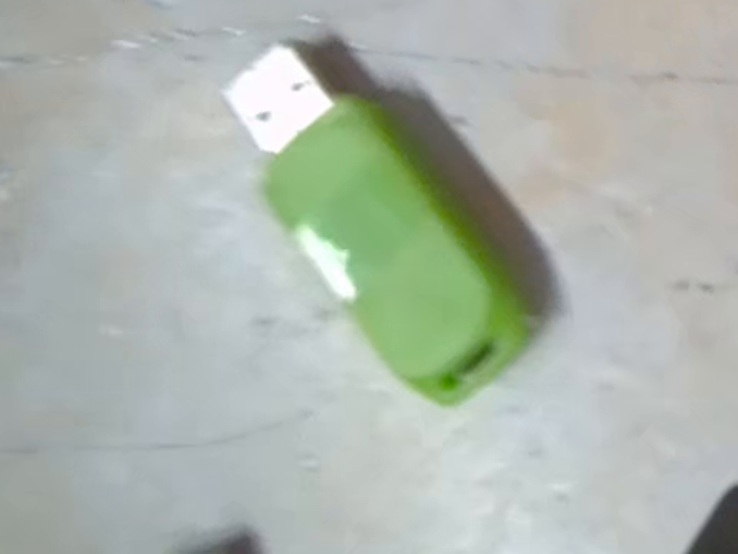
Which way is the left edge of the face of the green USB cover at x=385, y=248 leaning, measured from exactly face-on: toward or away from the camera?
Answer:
Away
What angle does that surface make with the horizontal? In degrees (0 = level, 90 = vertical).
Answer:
2 degrees
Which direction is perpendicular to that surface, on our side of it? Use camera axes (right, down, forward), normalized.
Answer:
[-0.50, 0.14, -0.86]
